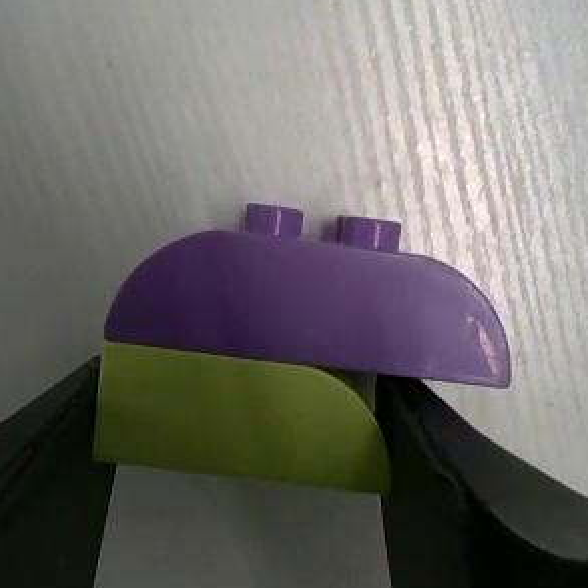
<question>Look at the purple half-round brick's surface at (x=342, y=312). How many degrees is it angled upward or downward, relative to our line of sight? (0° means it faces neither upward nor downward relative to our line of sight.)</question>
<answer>1° downward.</answer>
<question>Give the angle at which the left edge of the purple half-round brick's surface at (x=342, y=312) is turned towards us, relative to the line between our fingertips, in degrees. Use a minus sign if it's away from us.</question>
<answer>2</answer>
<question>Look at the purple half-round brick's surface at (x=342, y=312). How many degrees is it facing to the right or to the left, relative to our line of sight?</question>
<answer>6° to the right.</answer>
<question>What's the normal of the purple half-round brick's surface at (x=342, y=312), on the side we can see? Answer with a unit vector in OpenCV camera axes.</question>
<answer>[0.05, 0.00, -1.00]</answer>
